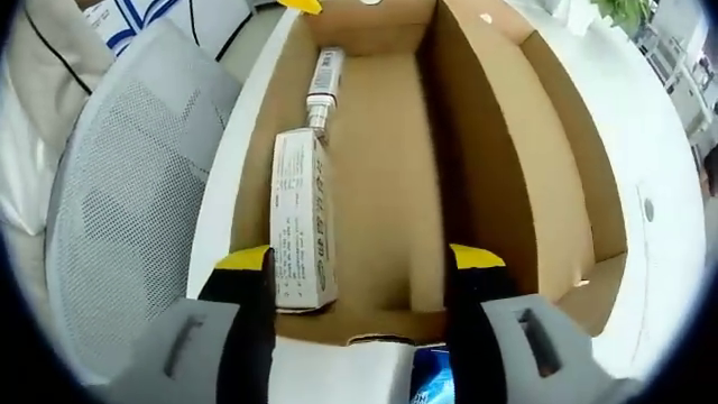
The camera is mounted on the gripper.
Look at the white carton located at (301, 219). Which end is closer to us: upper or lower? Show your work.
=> Ends: upper (304, 128); lower (305, 310)
Axis, lower to upper (right, down, forward): x=-0.09, y=-0.95, z=0.31
Result: Lower
